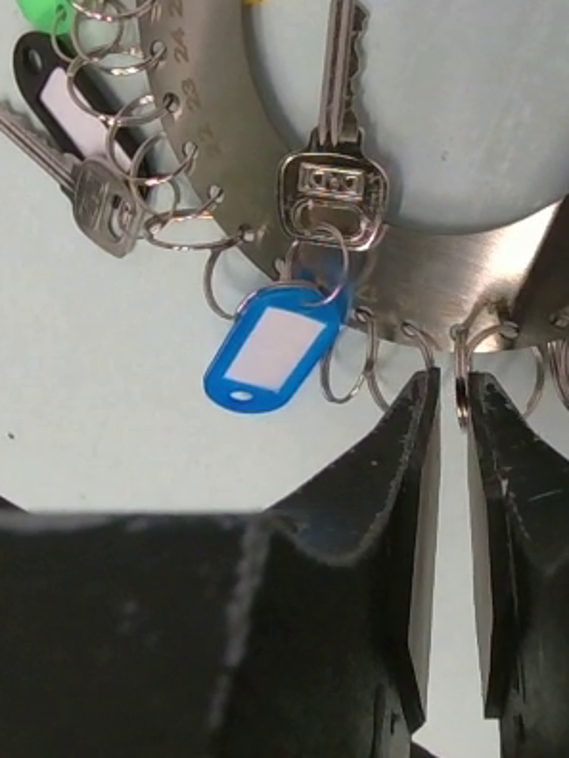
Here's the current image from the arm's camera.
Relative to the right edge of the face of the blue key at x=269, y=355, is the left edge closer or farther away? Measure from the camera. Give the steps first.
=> Normal (right, down, forward): [-0.31, 0.58, -0.75]
Result: farther away
